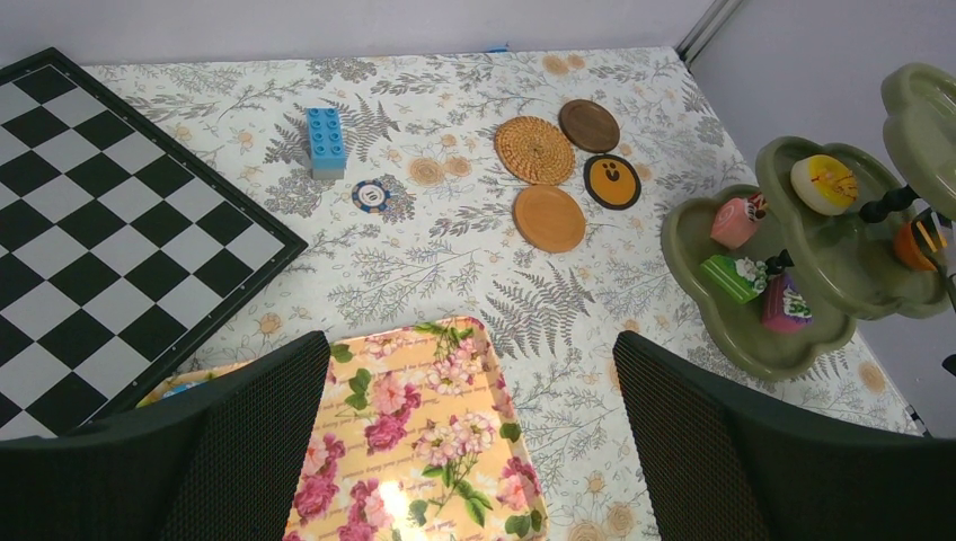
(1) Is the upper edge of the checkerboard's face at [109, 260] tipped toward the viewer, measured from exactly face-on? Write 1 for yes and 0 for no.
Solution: 0
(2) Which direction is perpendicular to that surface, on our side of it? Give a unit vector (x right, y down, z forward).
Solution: x=0.28, y=-0.43, z=-0.86
